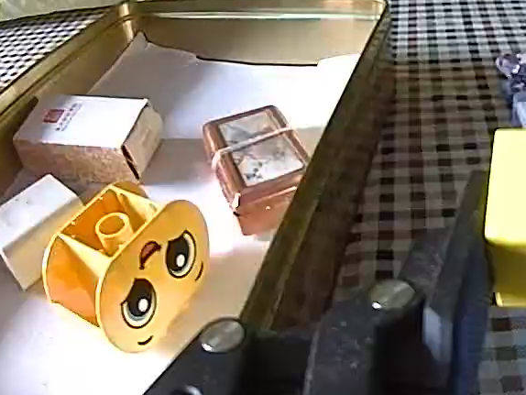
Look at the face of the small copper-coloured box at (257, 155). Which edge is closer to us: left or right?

right

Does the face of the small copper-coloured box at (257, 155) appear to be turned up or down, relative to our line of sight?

up

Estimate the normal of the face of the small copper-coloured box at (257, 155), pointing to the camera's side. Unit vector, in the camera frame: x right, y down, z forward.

[-0.21, -0.79, -0.58]

